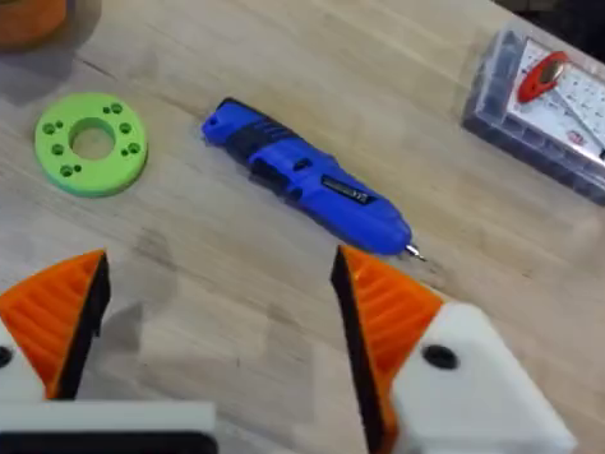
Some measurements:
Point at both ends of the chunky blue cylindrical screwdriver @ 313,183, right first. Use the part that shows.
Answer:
420,262 and 213,109
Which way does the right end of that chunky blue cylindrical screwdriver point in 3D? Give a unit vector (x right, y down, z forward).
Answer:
(0.79, 0.59, 0.15)
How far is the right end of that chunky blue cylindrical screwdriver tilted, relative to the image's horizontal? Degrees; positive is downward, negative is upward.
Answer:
36
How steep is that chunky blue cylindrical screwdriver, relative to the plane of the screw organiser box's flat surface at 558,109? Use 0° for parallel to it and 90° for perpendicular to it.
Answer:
1 degree
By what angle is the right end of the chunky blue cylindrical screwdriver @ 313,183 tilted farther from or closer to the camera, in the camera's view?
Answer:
Farther by 7 degrees
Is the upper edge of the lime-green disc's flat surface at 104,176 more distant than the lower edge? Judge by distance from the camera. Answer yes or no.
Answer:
Yes
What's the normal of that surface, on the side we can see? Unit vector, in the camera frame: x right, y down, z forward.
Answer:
(0.38, -0.23, -0.89)
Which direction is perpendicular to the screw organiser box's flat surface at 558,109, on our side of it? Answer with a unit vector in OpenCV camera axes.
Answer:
(0.34, -0.20, -0.92)
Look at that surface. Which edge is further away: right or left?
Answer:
Right
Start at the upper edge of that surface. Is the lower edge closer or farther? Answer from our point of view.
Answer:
Closer
